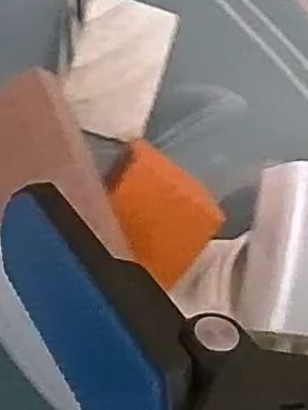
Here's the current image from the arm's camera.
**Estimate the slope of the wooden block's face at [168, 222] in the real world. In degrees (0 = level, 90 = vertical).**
44°.

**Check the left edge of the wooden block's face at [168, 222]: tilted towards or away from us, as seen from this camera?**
Towards us.

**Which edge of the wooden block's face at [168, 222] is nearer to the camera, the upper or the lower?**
The upper edge.

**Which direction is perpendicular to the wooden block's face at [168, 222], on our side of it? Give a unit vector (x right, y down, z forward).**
[0.14, 0.18, -0.97]

